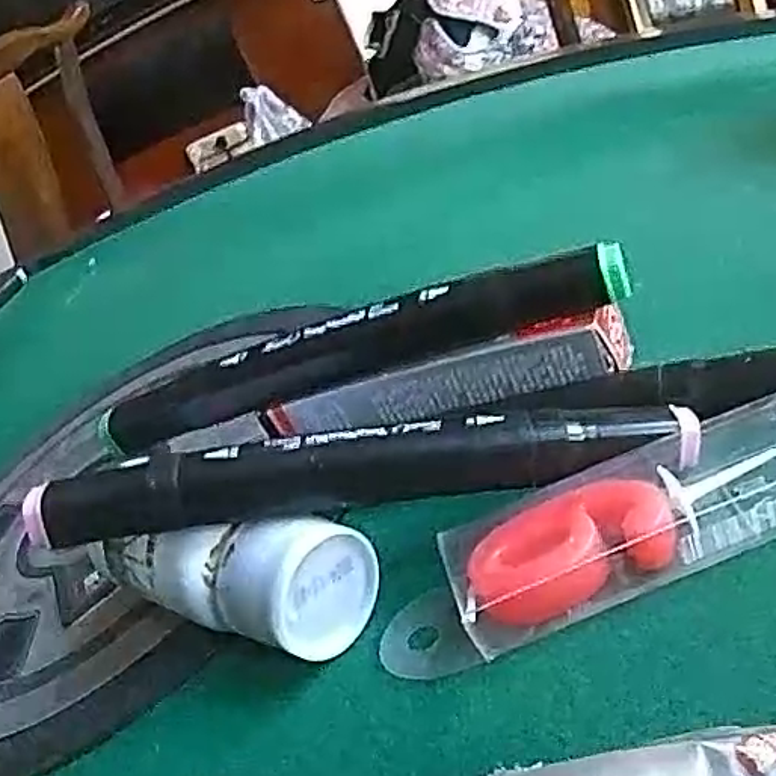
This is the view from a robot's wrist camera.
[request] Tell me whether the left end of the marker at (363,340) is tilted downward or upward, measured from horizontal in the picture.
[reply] Down
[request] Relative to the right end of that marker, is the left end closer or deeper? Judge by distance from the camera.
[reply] Deeper
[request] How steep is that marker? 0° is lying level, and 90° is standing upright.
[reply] 1°
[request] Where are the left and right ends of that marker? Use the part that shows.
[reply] (106,432) and (628,273)
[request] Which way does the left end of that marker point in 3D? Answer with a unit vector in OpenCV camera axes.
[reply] (-0.91, 0.25, 0.32)
